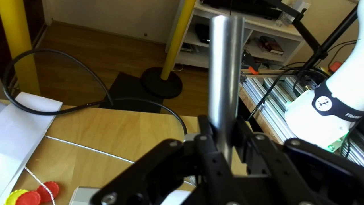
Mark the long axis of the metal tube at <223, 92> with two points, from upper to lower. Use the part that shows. <225, 15> and <222, 165>
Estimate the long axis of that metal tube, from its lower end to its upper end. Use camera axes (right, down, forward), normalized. x=-0.06, y=-0.93, z=-0.35
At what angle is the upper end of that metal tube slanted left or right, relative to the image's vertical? right by 1°
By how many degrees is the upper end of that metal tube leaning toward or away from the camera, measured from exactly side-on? toward the camera by 21°
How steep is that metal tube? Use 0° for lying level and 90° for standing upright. 55°
